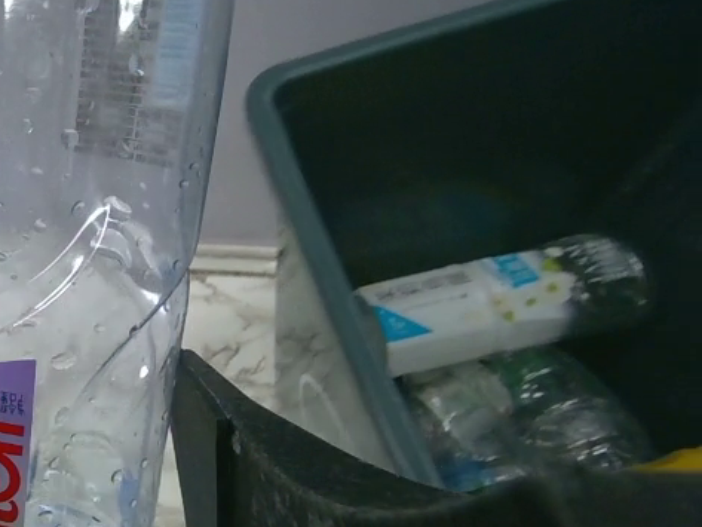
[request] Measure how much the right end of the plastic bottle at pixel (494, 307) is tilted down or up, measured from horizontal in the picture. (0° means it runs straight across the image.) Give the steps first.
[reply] Ends: right (646, 270); left (368, 338)
Result: 14 deg up
